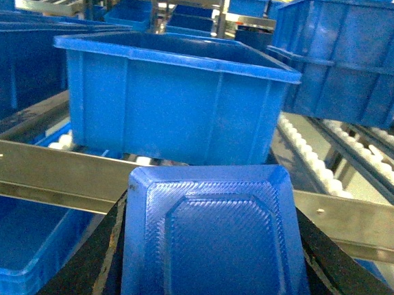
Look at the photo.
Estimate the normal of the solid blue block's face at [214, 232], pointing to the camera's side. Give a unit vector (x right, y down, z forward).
[0.14, -0.20, -0.97]
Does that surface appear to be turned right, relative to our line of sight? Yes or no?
Yes
